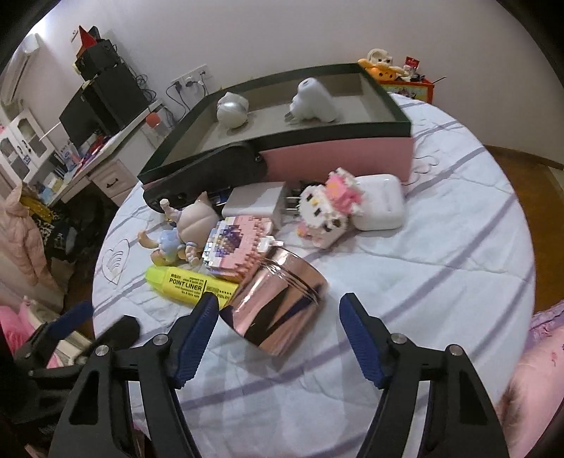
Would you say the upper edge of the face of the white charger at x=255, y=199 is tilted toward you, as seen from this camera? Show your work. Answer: Normal (right, down, forward): (-0.29, -0.56, -0.78)
Result: Nope.
